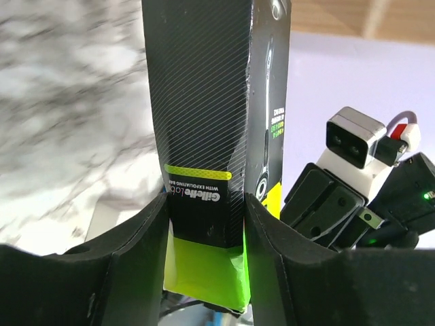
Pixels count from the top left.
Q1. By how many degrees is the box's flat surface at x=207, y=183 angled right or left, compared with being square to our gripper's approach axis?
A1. Left by 18°.

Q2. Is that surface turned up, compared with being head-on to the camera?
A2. No.

